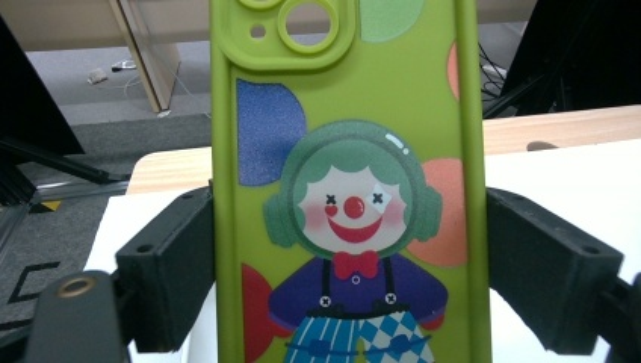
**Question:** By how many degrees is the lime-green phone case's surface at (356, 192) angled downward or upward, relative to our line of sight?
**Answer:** down by 2°

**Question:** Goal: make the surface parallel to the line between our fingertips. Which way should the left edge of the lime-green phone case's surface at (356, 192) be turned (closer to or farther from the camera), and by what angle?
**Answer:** turn it farther from the camera by 1°

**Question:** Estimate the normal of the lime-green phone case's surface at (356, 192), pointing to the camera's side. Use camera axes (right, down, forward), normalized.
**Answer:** (0.01, -0.01, -1.00)

